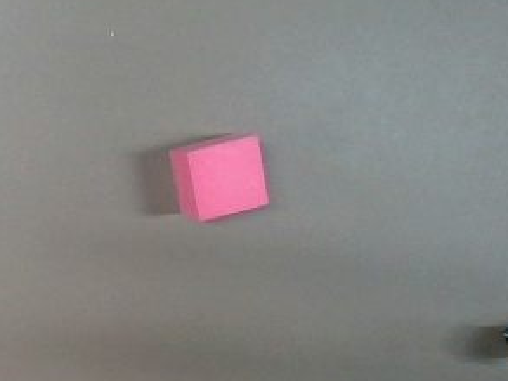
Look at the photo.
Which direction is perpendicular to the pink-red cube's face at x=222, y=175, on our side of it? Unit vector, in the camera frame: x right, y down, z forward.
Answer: x=0.34, y=0.08, z=-0.94
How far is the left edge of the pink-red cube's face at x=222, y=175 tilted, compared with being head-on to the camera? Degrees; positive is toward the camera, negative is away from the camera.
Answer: 18
